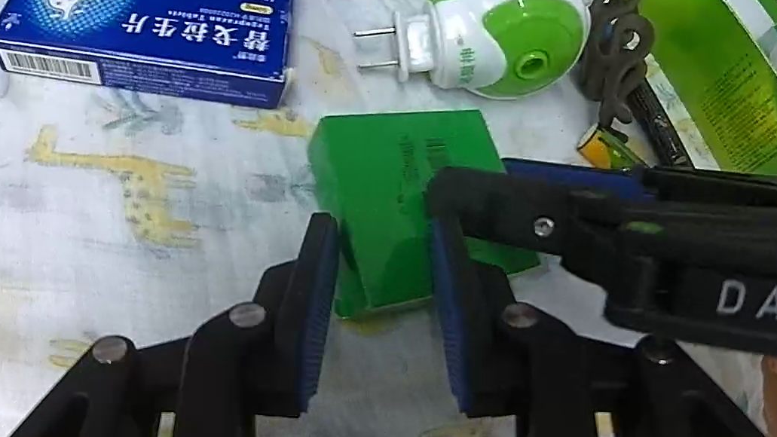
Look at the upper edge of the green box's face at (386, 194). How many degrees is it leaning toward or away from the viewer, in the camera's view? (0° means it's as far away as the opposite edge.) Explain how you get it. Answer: Normal (right, down, forward): [0.31, -0.34, -0.89]
Result: 24 degrees away from the viewer
